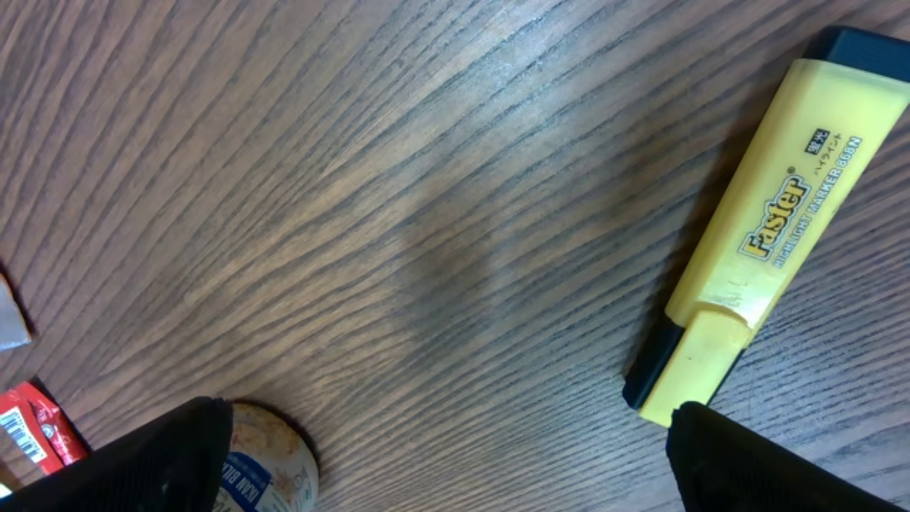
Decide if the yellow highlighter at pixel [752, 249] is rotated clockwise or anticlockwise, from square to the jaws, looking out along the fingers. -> Clockwise.
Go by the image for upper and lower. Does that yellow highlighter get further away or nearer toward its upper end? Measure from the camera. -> Nearer.
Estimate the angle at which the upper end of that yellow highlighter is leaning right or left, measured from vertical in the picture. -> Right by 30°.
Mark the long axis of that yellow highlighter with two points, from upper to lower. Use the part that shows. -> [880, 32] and [651, 422]
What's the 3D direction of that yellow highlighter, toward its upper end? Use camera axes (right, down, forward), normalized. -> x=0.27, y=-0.88, z=-0.38
